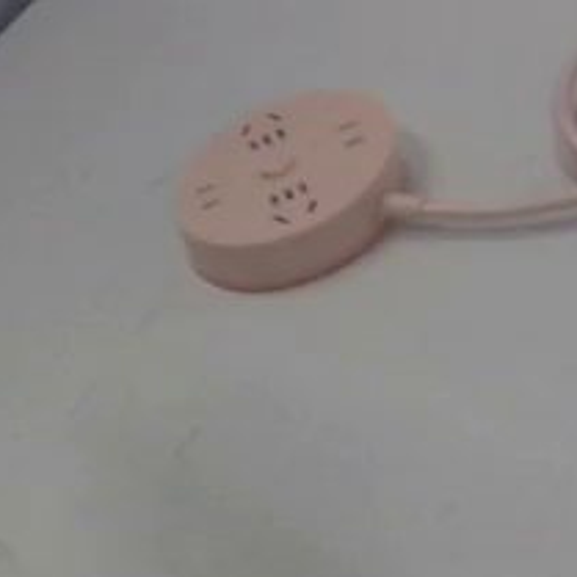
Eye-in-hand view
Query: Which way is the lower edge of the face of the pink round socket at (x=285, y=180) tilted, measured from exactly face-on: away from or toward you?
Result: toward
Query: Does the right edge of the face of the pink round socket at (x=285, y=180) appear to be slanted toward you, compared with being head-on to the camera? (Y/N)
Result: Y
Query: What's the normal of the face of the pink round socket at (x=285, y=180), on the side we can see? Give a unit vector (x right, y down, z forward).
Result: (-0.24, -0.70, -0.67)
